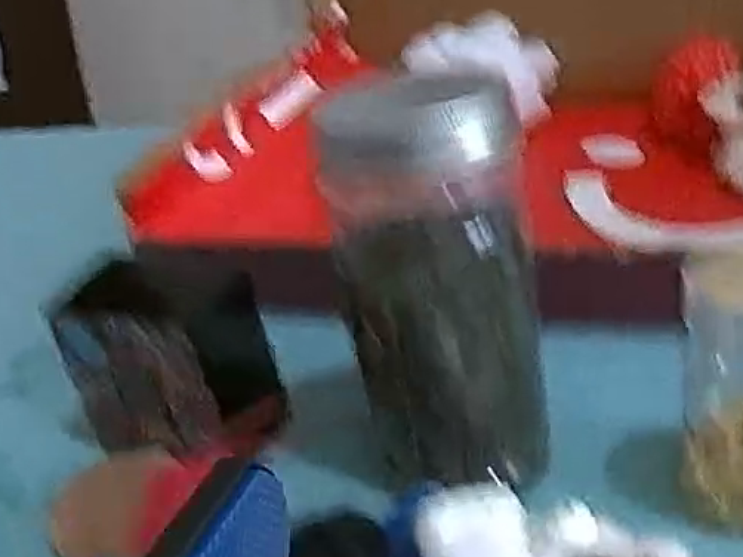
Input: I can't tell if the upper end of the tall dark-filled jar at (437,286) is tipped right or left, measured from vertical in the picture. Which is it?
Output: left
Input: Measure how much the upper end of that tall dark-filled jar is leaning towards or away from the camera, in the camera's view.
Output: towards the camera by 29°
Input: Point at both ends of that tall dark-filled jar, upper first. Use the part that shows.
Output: (402,74) and (481,496)
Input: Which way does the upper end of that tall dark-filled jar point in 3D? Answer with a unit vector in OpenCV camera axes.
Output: [-0.19, -0.88, -0.44]
